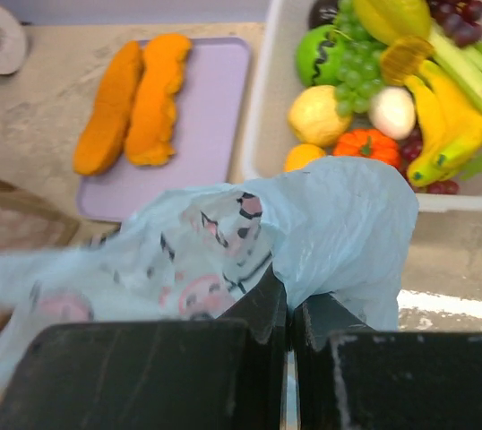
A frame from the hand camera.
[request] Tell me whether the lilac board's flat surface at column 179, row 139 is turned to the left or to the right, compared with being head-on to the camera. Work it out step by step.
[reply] Normal (right, down, forward): x=-0.29, y=-0.31, z=-0.91
Result: Left
